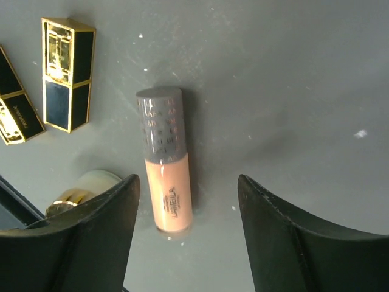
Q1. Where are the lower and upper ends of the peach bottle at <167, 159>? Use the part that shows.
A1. <175, 233> and <159, 87>

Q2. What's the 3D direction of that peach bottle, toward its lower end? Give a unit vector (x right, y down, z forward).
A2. [0.06, 0.93, 0.36]

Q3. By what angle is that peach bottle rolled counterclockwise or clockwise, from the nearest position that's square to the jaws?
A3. Counterclockwise by 5°

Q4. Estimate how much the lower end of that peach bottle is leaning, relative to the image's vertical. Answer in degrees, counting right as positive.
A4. 7

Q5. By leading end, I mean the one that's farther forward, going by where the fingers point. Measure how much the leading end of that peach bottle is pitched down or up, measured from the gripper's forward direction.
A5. Up by 61°

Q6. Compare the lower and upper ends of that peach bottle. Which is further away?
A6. The lower end

